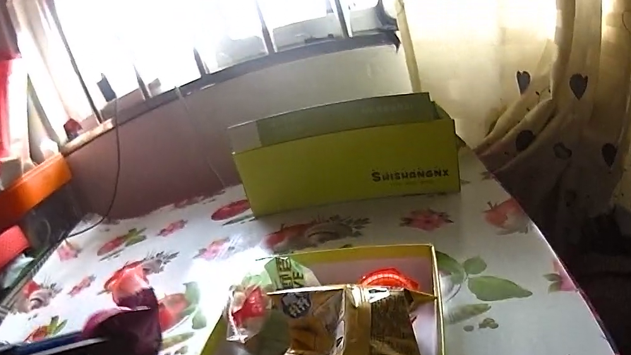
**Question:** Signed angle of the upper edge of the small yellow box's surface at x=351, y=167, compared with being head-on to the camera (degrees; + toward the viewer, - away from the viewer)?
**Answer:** 19

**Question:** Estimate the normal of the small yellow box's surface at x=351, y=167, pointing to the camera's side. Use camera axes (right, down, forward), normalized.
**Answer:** (-0.13, 0.35, -0.93)

